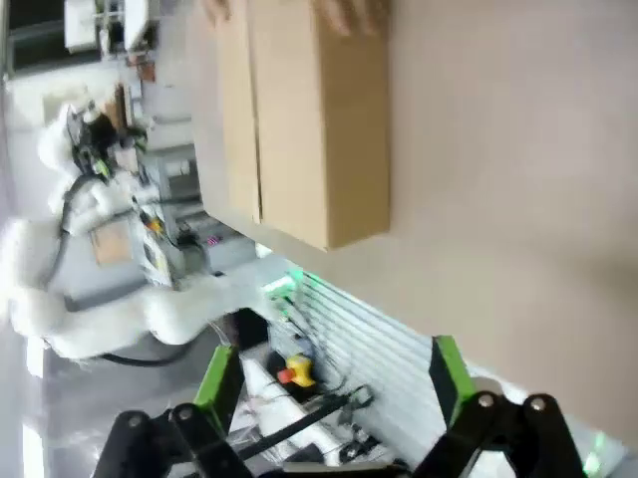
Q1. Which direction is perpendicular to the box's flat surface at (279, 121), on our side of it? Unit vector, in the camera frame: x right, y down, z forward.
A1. (-0.79, 0.25, -0.56)

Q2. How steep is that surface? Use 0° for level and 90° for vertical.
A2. 1°

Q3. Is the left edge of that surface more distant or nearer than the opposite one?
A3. More distant

